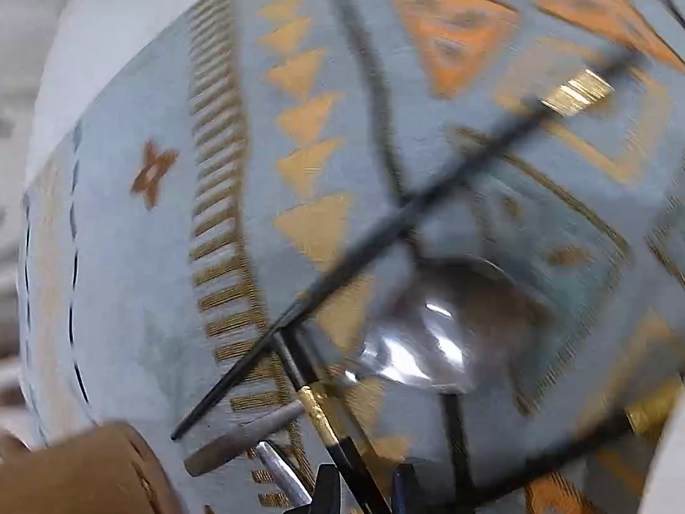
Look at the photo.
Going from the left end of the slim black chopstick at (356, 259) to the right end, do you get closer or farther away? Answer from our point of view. Closer.
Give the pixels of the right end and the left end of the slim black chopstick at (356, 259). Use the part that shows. (555, 104) and (173, 439)
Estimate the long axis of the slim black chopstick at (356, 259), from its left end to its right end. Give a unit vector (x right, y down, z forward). x=0.70, y=-0.65, z=-0.29
